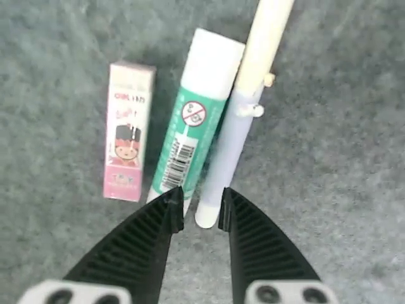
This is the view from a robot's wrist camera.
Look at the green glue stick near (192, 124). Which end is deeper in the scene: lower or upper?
Lower
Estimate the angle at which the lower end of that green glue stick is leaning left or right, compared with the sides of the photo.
19 degrees left
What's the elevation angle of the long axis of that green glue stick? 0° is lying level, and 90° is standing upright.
3 degrees
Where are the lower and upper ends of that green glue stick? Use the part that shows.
(163, 207) and (223, 36)
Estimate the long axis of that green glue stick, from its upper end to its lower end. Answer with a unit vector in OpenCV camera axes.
[-0.32, 0.84, 0.43]
